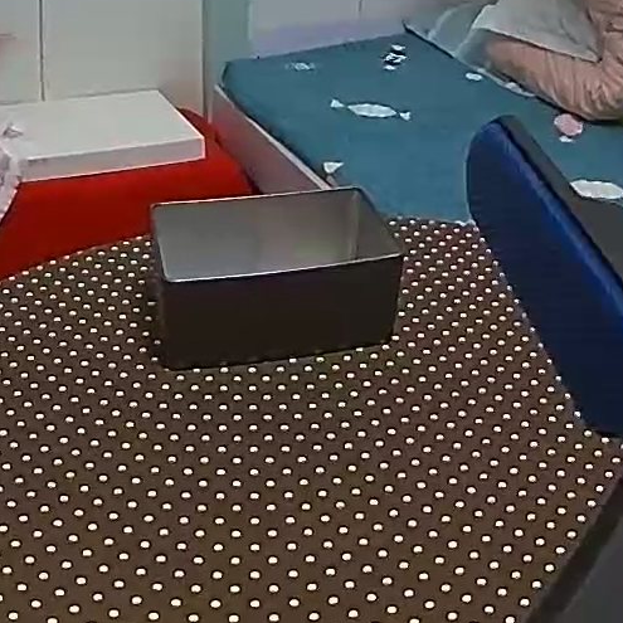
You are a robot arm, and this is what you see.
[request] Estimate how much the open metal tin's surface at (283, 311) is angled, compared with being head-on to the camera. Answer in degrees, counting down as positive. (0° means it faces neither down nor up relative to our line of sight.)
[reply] 38
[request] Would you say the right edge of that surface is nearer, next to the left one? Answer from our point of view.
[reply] no
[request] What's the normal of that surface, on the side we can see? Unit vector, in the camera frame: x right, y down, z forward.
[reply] [0.27, 0.59, -0.76]
